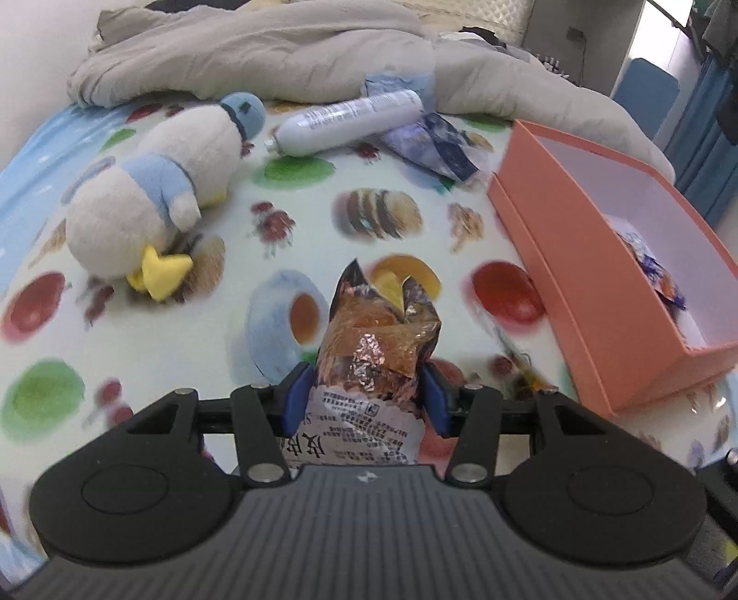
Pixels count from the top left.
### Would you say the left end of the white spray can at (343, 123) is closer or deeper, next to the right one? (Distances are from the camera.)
Closer

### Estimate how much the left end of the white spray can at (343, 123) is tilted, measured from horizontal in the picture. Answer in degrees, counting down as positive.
17

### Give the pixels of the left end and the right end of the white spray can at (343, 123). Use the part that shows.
(266, 149) and (421, 103)

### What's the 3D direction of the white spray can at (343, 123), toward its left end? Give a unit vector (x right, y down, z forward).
[-0.86, 0.44, -0.27]

